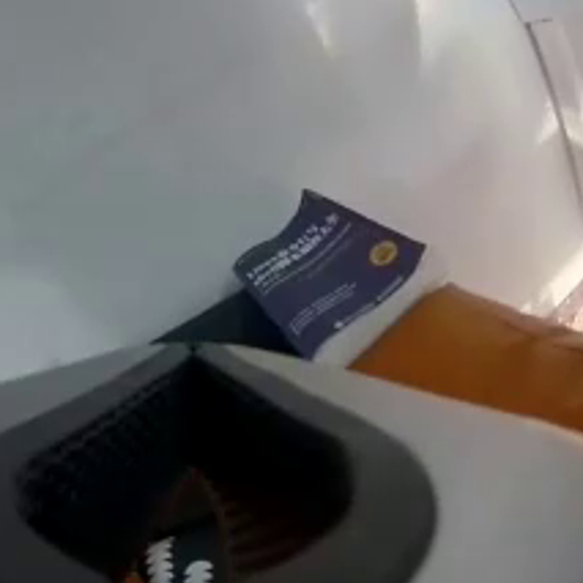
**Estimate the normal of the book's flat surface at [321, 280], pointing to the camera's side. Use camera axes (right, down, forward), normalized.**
[-0.44, -0.69, -0.58]

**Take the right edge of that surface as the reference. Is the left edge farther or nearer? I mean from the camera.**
farther

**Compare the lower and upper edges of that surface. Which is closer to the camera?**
lower

